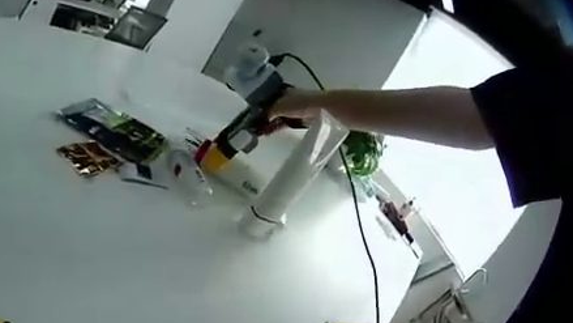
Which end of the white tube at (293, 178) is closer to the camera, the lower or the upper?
The upper end.
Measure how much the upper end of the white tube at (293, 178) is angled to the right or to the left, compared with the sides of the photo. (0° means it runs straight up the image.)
37 degrees to the right.
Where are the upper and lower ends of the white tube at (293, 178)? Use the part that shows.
(335, 119) and (248, 235)
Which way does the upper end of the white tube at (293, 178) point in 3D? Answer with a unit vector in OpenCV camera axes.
[0.58, -0.78, -0.23]
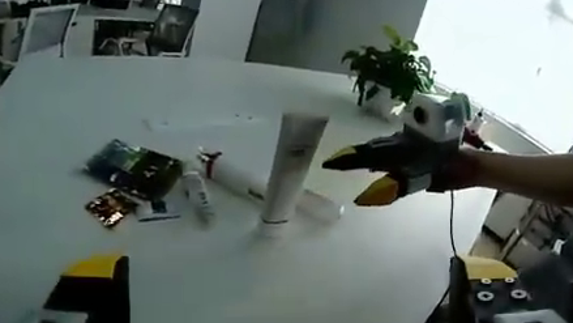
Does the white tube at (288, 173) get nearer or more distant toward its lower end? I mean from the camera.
More distant.
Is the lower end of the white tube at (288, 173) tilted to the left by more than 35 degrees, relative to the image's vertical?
No.
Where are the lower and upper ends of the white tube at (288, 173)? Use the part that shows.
(269, 236) and (308, 111)
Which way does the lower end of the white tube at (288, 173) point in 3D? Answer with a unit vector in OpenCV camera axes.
[-0.25, 0.84, 0.47]
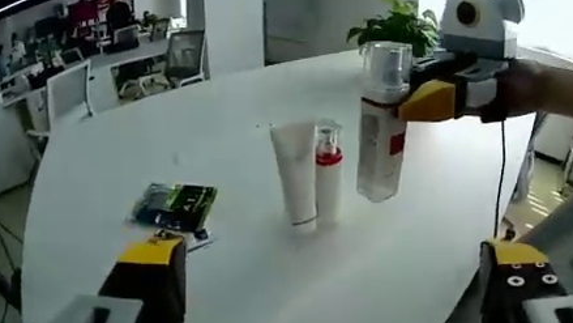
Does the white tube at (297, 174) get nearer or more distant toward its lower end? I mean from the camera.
More distant.
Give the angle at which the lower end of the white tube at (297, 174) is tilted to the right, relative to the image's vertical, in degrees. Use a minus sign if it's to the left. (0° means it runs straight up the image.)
5
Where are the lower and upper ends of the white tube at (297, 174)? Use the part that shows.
(302, 225) and (294, 123)
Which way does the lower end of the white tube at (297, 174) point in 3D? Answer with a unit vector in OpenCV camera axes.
[0.08, 0.86, 0.51]
